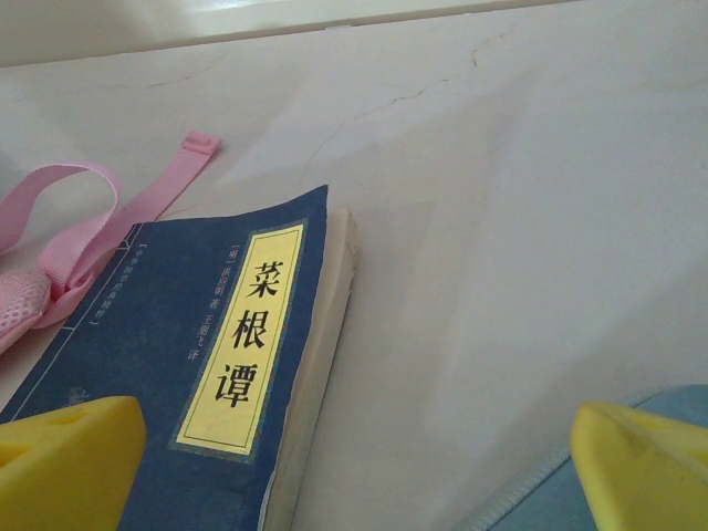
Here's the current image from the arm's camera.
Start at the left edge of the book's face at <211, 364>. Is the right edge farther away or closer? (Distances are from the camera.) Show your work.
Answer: Normal (right, down, forward): [-0.30, -0.56, -0.77]
Result: closer
